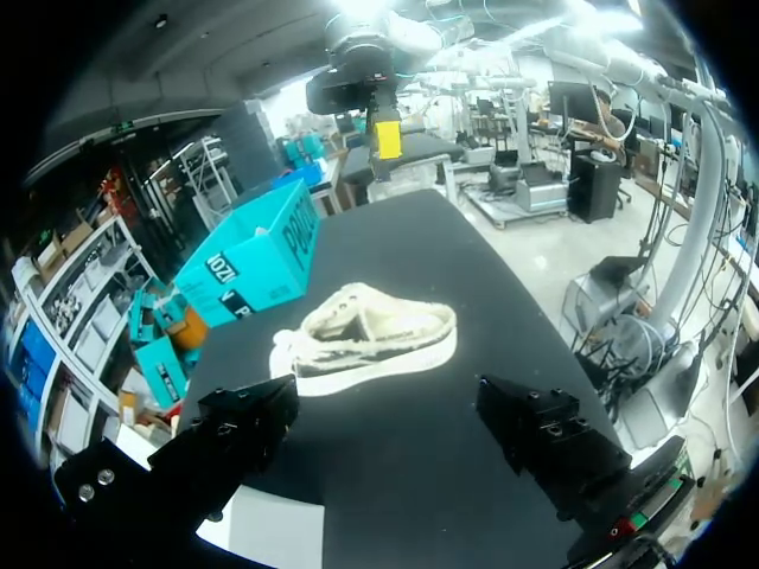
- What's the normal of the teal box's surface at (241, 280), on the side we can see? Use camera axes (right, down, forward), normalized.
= (0.15, 0.60, -0.78)
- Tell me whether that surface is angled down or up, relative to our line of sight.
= Down
